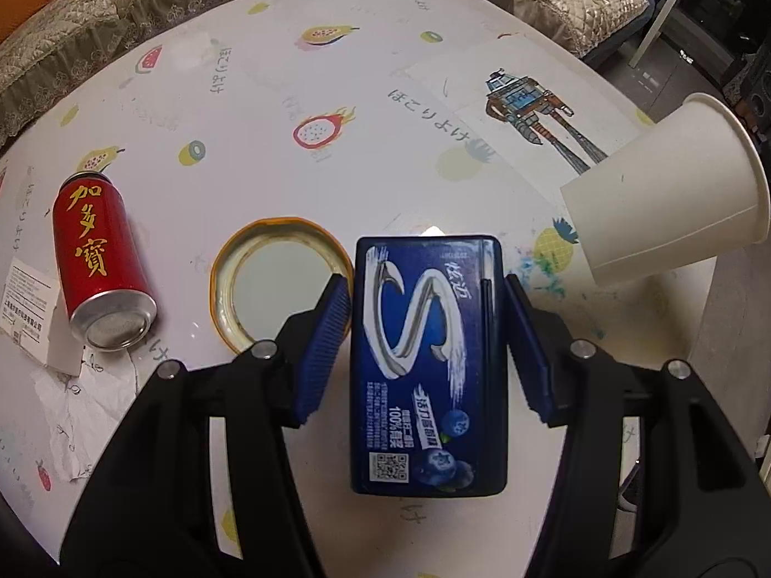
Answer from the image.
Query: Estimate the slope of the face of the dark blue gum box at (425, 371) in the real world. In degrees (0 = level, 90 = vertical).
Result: 14°
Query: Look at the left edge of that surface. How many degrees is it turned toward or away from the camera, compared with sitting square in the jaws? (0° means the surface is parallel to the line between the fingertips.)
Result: away by 4°
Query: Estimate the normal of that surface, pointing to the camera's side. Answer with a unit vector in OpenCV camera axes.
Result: (-0.17, -0.28, -0.94)
